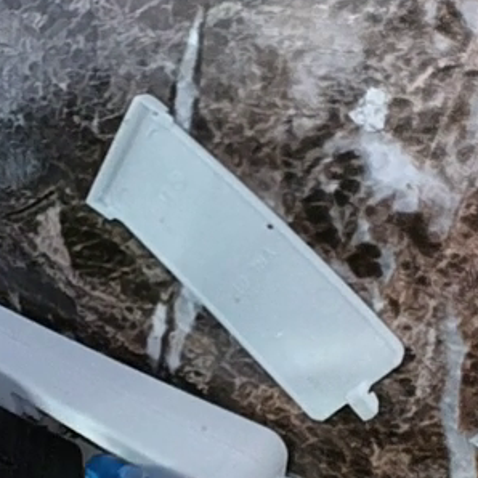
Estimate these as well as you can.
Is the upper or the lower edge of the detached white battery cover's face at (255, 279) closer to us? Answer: Upper.
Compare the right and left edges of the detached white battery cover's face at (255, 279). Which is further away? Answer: Left.
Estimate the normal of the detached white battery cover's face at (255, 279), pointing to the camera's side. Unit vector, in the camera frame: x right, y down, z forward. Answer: (-0.50, 0.32, -0.81)
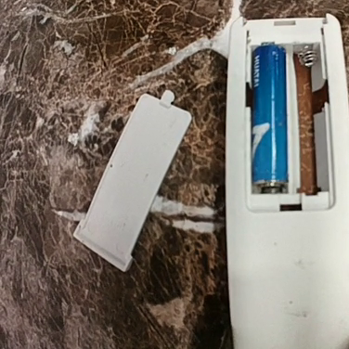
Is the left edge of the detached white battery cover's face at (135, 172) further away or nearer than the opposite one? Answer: Further away.
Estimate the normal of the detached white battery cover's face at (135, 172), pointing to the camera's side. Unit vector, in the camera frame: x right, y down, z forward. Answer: (-0.36, -0.12, -0.92)
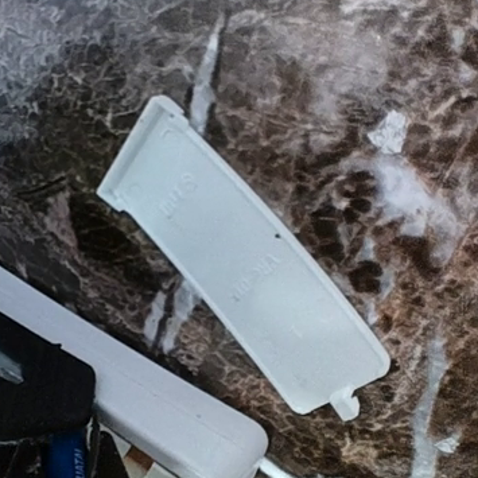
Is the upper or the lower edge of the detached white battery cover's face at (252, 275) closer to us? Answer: Upper.
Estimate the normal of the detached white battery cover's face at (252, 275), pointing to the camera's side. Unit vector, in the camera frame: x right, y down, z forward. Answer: (-0.47, 0.36, -0.80)
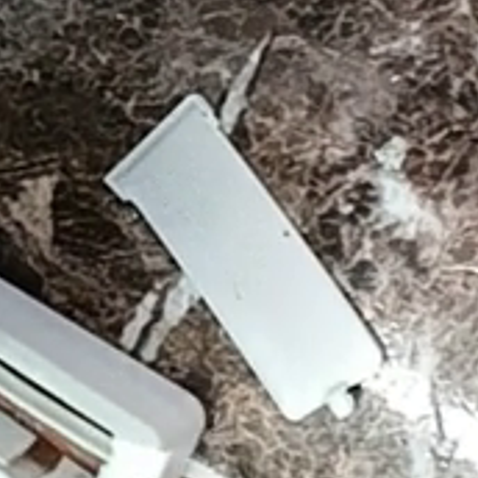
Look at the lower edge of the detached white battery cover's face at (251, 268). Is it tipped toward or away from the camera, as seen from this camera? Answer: Away.
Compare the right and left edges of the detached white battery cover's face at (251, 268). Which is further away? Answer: Left.
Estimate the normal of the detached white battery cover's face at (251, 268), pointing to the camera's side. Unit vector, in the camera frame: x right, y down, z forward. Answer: (-0.36, 0.19, -0.91)
